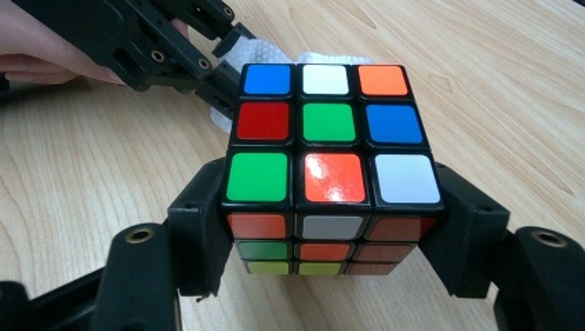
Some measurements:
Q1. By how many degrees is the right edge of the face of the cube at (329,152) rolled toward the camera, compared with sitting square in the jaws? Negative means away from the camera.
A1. -1

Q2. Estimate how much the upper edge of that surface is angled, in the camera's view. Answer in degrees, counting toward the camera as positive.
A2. -35

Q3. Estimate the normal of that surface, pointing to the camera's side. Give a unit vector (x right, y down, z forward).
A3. x=0.02, y=-0.54, z=-0.84

